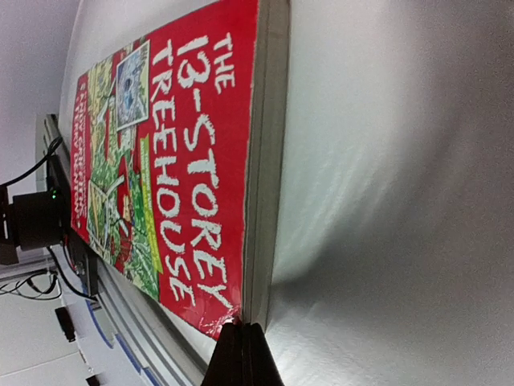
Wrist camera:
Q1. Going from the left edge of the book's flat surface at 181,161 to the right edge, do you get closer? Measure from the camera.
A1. Yes.

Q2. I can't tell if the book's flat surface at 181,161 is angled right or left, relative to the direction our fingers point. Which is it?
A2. Left.

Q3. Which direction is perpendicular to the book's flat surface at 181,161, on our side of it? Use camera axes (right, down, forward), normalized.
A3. [-0.61, 0.09, -0.78]

